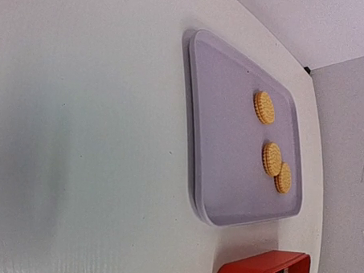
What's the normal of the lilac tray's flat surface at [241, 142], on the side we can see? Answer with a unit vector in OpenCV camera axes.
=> [0.73, -0.16, -0.66]
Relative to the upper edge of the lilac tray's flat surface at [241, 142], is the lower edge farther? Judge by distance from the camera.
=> Nope
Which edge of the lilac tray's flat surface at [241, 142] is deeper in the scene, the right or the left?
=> Right
